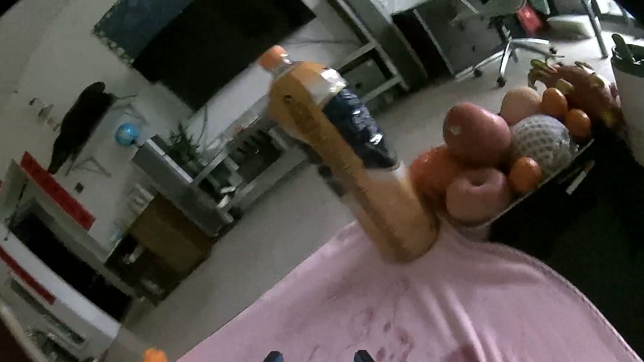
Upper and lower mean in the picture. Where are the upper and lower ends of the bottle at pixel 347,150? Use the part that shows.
266,51 and 418,257
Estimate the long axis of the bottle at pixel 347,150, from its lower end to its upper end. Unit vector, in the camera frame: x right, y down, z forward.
[-0.59, -0.76, -0.28]
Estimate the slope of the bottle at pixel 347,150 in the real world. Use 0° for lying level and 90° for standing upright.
86°.
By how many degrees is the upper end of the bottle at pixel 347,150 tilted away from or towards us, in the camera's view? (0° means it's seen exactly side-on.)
Towards by 17°.
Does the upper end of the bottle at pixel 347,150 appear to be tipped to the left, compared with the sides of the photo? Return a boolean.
True
